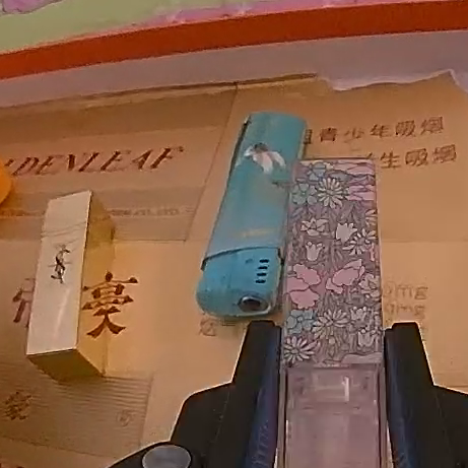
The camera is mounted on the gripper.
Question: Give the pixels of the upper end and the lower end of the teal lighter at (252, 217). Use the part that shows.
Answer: (272, 110) and (233, 324)

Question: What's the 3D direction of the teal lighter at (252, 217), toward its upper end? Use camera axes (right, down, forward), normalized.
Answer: (0.16, -0.78, 0.61)

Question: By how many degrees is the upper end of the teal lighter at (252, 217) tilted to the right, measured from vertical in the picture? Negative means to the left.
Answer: 10

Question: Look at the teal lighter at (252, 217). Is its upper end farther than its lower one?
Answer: Yep.

